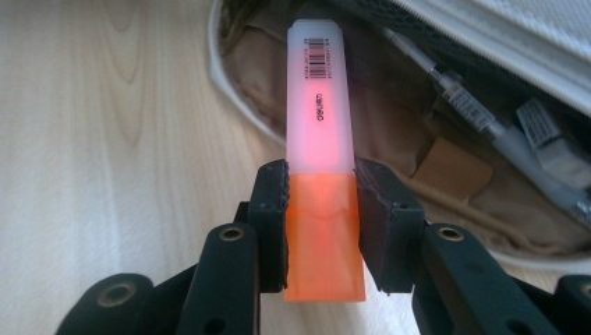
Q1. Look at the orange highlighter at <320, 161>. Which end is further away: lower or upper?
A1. Upper.

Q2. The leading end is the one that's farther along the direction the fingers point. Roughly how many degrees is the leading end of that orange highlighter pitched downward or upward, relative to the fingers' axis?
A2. Up by 45°.

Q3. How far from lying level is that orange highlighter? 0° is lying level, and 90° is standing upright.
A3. 4°.

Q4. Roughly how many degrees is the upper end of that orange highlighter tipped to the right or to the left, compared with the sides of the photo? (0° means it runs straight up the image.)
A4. Left by 3°.

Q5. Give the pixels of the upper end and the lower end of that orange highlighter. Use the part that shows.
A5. <313, 18> and <327, 301>

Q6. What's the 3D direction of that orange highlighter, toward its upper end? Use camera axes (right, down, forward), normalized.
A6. (0.00, -0.89, 0.45)

